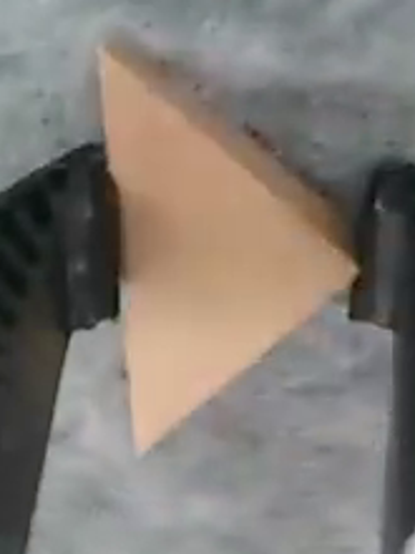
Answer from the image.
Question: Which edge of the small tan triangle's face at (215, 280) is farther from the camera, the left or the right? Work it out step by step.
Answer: Normal (right, down, forward): (-0.15, 0.56, -0.82)
Result: left

